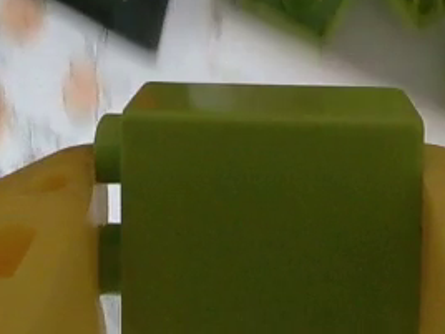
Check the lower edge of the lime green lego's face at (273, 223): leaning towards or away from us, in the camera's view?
Away.

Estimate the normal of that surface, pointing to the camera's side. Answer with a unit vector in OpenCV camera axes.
[-0.06, 0.37, -0.93]

